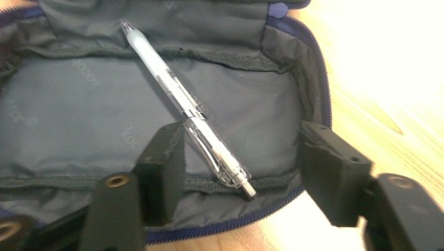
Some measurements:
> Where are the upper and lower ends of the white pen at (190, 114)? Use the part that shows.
(125, 18) and (249, 200)
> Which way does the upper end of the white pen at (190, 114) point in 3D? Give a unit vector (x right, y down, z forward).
[-0.57, -0.81, 0.14]
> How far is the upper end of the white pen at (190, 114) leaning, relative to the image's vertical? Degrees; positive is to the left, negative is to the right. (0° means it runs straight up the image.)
34
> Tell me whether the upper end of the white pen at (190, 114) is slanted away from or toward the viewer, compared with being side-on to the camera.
away
